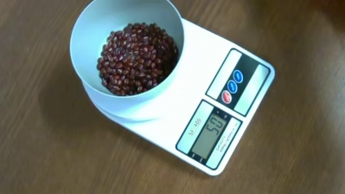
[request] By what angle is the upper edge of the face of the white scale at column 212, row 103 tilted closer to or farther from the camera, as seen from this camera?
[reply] 15° farther from the camera
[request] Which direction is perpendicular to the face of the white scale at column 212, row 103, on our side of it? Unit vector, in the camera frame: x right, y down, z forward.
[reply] x=-0.05, y=-0.28, z=-0.96
